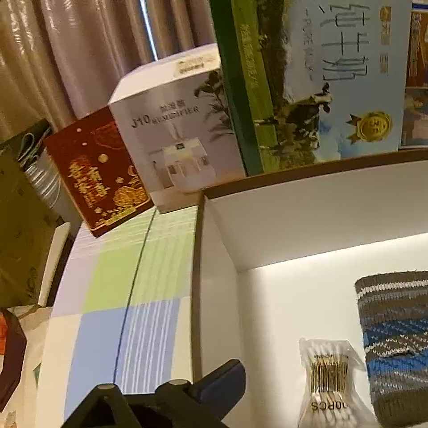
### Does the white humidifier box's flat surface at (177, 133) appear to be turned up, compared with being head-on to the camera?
No.

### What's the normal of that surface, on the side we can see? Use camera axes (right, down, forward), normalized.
[-0.03, 0.67, -0.74]

